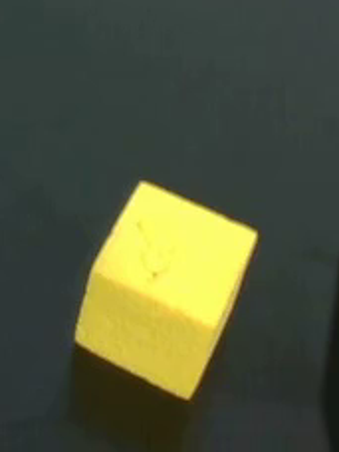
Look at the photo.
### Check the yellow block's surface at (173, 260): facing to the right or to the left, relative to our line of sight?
right

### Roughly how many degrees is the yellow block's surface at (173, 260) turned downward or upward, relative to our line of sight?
37 deg up

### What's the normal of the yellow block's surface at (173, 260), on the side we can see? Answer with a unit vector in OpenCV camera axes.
x=0.18, y=-0.61, z=-0.77

